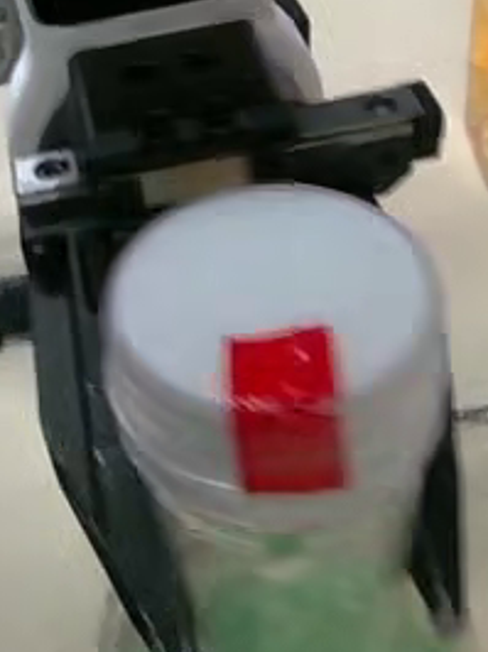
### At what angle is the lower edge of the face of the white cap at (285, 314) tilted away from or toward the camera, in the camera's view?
42 deg toward.

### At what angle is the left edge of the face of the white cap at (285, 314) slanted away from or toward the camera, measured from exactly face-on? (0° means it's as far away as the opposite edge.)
0 deg.

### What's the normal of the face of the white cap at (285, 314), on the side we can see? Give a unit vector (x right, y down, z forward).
[-0.03, -0.66, -0.75]

